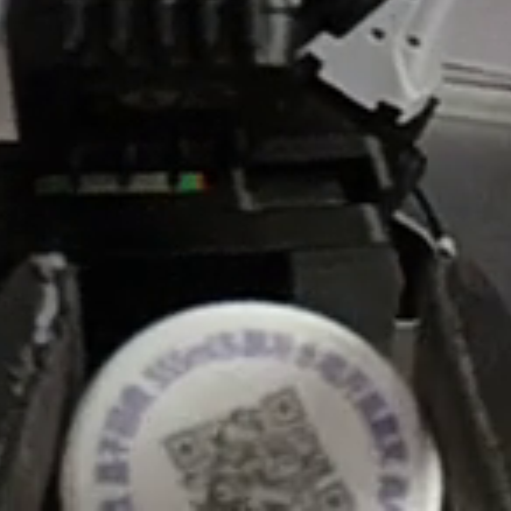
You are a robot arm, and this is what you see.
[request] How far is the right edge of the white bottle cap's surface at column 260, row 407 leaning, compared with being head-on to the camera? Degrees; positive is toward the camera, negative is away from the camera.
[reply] -6
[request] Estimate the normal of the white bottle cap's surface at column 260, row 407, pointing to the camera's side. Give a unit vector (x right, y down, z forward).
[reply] (0.11, -0.10, -0.99)
